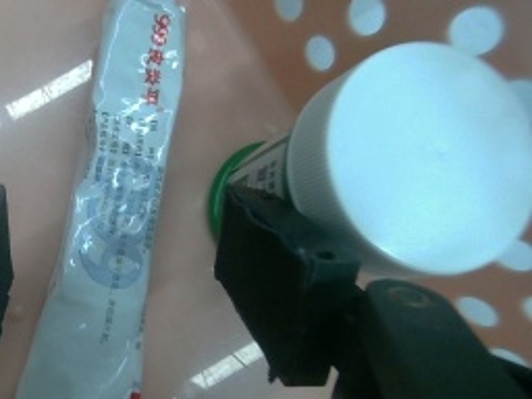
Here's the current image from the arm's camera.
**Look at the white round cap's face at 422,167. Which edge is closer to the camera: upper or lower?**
Lower.

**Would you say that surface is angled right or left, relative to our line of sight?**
Right.

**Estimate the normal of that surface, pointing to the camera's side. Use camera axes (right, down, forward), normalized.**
[0.44, -0.15, -0.88]

